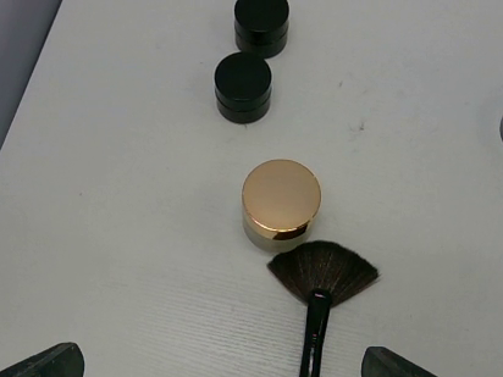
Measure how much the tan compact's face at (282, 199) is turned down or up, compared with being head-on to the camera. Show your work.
Normal (right, down, forward): (0.00, -0.42, -0.91)
Result: 23 degrees up
